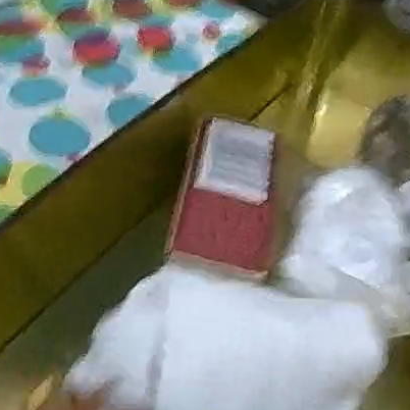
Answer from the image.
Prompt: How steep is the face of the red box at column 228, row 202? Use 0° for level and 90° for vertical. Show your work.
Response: Normal (right, down, forward): (0.21, -0.65, -0.73)
Up: (0.15, -0.67, -0.72)
Result: 4 degrees

